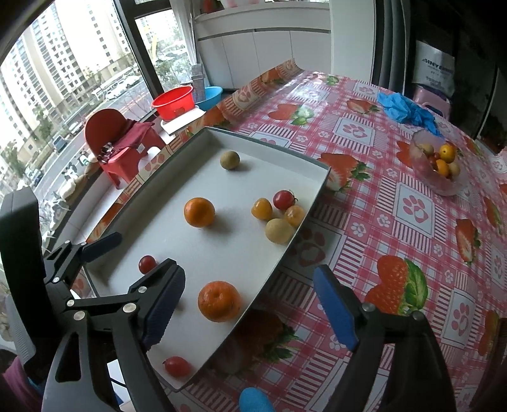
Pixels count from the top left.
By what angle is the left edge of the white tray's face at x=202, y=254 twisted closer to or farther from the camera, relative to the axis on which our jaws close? 9 degrees farther
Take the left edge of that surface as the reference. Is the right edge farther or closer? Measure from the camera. closer
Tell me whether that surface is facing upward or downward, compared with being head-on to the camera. up
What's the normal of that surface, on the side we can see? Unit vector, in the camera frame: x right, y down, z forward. x=-0.14, y=-0.56, z=-0.82
